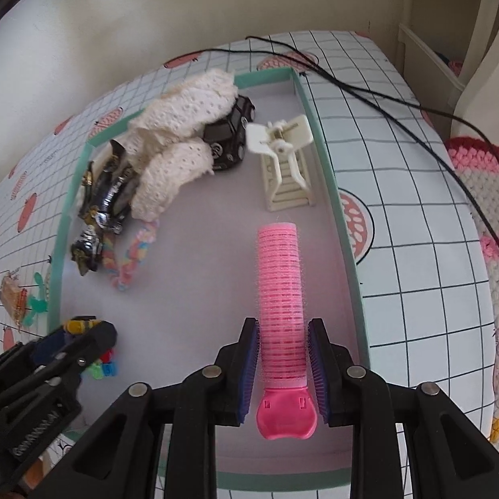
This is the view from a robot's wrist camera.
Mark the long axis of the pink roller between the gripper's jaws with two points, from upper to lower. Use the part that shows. 279,223 and 287,439
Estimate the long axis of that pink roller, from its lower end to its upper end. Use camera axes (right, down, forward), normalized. [0.00, -0.95, 0.31]
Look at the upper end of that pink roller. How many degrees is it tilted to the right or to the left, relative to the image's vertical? 2° left
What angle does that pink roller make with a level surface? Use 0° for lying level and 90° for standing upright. 1°
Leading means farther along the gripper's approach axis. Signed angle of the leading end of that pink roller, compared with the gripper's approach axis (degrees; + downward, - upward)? -60
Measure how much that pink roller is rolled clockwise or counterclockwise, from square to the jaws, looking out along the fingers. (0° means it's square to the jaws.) 3° CCW
